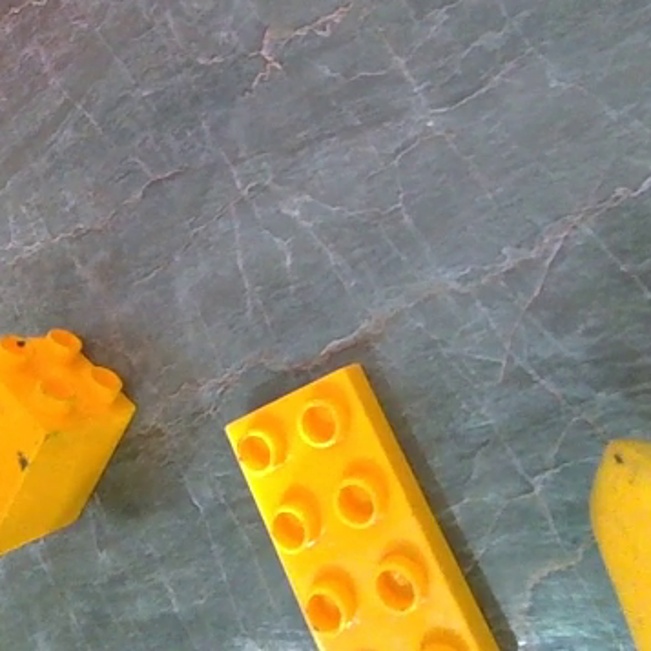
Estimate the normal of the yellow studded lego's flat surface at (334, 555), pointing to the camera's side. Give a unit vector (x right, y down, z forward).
x=-0.36, y=0.06, z=-0.93

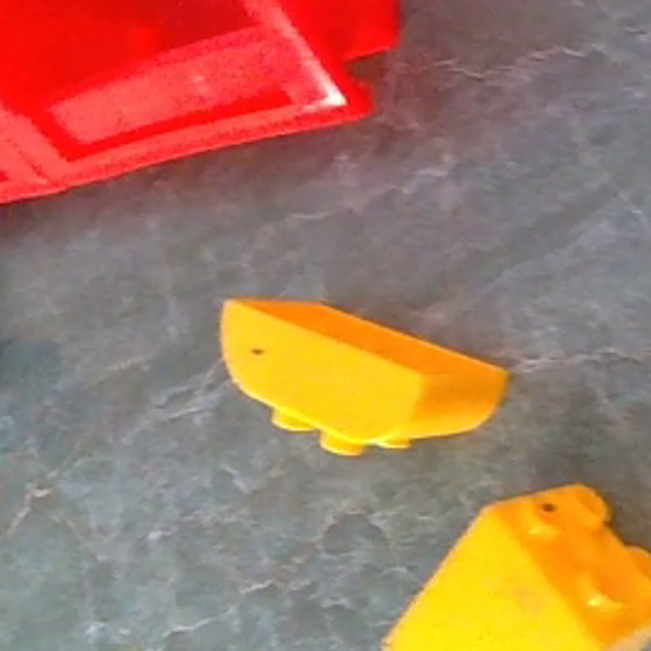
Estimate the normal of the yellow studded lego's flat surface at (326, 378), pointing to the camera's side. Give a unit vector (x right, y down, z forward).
x=-0.69, y=-0.05, z=-0.73

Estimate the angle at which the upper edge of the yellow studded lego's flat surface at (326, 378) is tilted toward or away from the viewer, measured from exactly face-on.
1 degree away from the viewer

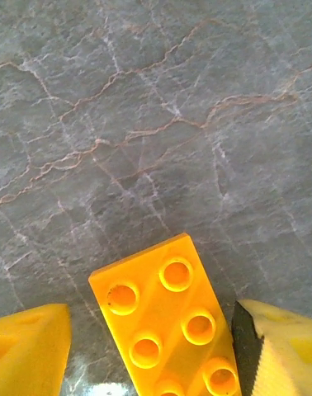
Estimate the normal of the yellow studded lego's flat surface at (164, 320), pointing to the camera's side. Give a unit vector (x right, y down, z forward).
x=0.06, y=-0.02, z=-1.00

